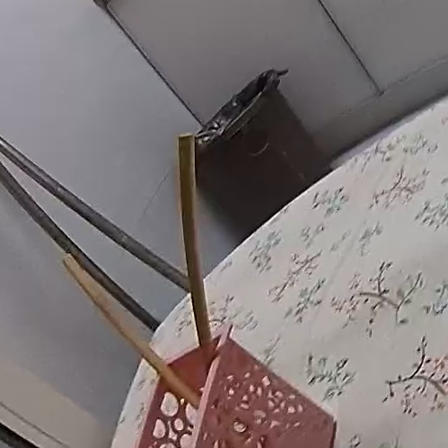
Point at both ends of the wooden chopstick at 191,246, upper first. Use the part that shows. 185,133 and 208,357
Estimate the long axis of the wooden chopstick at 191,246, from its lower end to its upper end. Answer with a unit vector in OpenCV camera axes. (-0.11, -0.96, -0.25)
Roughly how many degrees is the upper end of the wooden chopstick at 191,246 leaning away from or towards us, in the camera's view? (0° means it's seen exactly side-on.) 17 degrees towards us
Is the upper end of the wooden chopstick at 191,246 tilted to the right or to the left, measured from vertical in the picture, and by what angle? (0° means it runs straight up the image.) 6 degrees to the left
